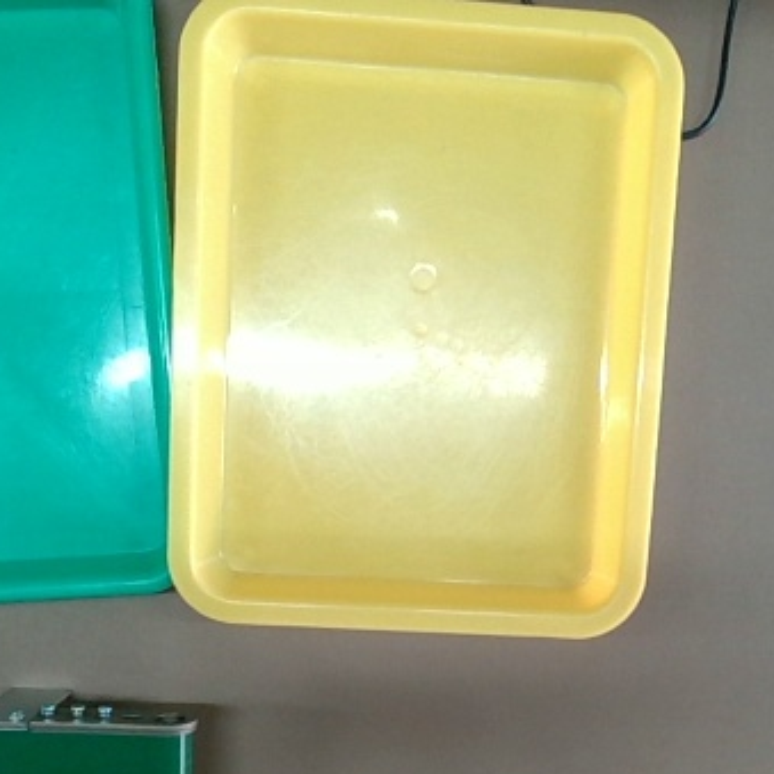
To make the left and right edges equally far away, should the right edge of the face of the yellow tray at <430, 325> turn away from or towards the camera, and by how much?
Turn it 2° towards the camera
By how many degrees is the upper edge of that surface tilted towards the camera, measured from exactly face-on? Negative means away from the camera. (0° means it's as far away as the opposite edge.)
-8
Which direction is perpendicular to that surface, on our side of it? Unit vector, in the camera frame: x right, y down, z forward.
x=-0.01, y=-0.07, z=-1.00
